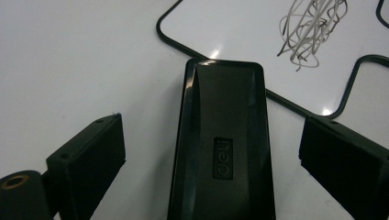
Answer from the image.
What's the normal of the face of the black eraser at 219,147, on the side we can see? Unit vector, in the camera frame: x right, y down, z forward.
[0.02, -0.42, -0.91]
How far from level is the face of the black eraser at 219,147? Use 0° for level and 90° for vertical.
2 degrees.
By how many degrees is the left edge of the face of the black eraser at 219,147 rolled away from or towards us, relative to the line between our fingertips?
1 degree towards.
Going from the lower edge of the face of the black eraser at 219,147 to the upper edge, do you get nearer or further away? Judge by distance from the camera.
Further away.
